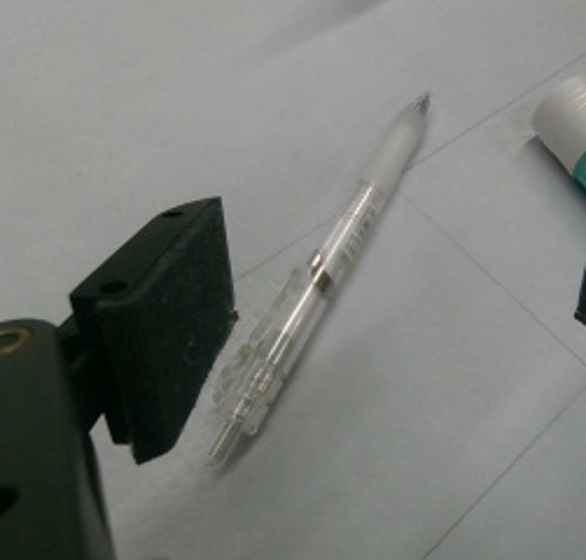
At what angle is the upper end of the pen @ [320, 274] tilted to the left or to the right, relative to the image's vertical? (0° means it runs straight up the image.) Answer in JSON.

{"direction": "right", "degrees": 32}

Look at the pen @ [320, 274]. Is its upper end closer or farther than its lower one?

farther

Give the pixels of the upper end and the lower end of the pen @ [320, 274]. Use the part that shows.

[432, 97] and [203, 459]

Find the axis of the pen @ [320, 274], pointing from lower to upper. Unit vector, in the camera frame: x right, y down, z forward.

x=0.51, y=-0.78, z=0.38

